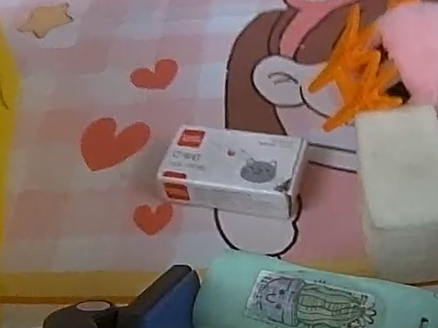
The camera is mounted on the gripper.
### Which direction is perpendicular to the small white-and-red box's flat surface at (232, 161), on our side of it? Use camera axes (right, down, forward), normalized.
[-0.15, -0.65, -0.75]

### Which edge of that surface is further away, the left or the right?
Left

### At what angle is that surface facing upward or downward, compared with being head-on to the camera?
Up by 41 degrees

